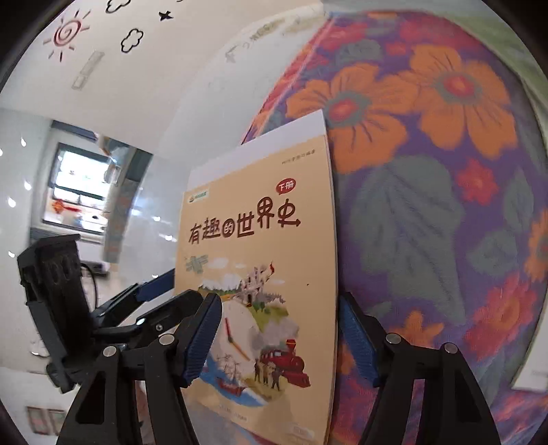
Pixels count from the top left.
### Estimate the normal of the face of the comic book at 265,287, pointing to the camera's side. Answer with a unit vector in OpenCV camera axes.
x=-0.55, y=-0.25, z=-0.79

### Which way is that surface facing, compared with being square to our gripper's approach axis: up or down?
Up

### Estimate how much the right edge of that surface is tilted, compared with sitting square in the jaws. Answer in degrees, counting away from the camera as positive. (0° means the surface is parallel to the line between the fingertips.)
-33

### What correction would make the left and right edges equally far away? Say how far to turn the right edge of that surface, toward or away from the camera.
Turn it 36 degrees away from the camera

